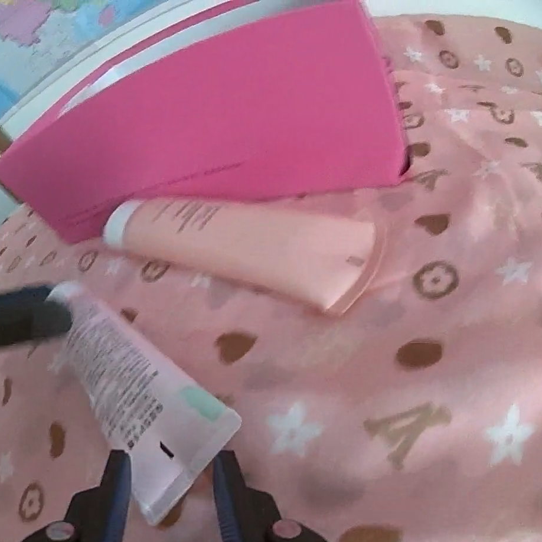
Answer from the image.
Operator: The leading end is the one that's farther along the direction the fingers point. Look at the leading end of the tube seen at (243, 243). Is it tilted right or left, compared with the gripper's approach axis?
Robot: left
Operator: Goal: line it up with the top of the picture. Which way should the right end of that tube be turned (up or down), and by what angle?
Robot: turn it up by 13°
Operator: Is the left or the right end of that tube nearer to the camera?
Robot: right
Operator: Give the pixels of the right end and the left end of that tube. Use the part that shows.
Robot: (376, 280) and (105, 219)
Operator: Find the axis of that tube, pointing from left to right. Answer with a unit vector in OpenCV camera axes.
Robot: [0.88, 0.23, -0.42]
